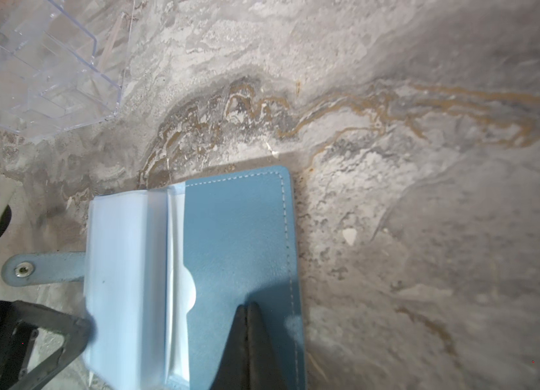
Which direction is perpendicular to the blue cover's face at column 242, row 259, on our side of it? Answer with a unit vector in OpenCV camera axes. (-0.33, -0.08, -0.94)
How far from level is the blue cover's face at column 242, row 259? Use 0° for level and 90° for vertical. 5 degrees
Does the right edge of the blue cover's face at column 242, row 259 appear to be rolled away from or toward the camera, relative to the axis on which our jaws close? Toward
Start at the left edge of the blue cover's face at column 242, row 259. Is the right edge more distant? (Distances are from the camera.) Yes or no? No
